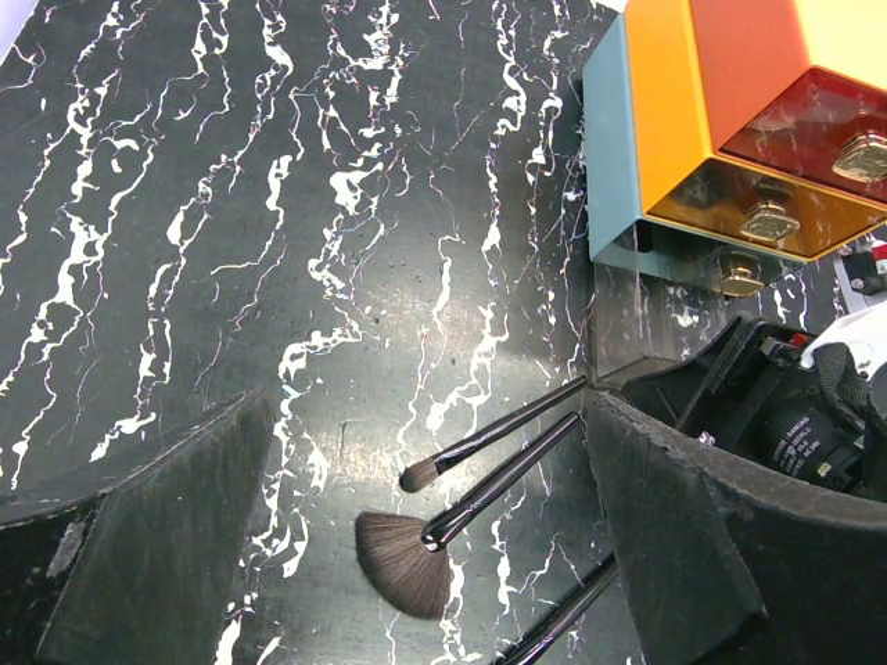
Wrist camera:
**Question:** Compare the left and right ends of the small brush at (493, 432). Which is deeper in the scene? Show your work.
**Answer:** Ends: right (586, 378); left (400, 485)
Axis, left to right (right, down, forward): [0.83, -0.38, 0.42]
Result: the right end

